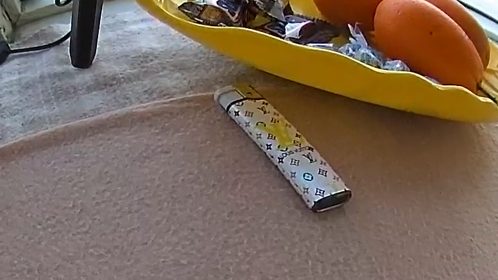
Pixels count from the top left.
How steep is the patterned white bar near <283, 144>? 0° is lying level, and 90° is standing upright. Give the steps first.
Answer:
Ends: lower <335, 210>; upper <224, 84>
Axis, upper to lower (right, down, forward): [0.50, 0.61, -0.61]
Up: [0.08, -0.74, -0.66]
Result: 1°.
